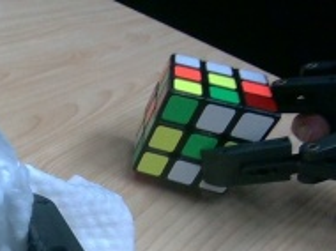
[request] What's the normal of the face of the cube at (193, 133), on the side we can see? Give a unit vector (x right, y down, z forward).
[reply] (0.01, 0.48, -0.88)
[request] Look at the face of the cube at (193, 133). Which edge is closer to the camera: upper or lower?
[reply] The upper edge
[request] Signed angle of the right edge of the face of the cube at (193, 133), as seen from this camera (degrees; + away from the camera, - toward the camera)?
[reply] 3
